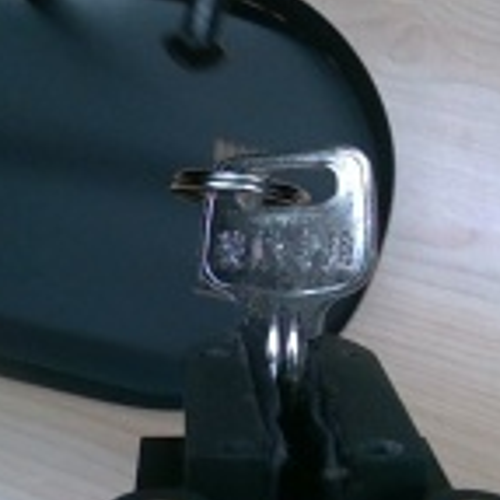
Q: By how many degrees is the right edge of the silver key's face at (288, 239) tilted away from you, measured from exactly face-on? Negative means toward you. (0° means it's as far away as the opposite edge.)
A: -3
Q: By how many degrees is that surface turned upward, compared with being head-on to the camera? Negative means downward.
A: 3
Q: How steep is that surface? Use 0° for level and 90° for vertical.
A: 3 degrees.
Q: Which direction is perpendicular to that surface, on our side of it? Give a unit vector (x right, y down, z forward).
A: [-0.09, -0.04, -0.99]
